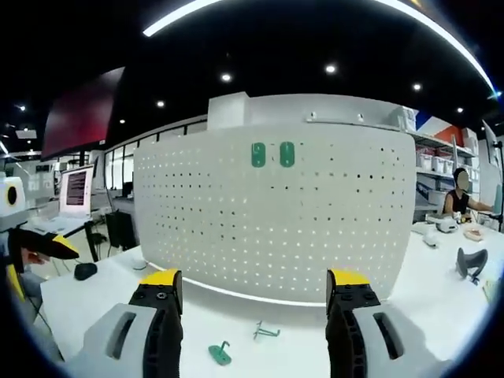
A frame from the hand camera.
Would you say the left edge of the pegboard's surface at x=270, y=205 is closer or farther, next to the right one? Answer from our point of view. Farther
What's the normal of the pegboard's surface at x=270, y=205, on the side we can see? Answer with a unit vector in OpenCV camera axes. [-0.30, 0.06, -0.95]
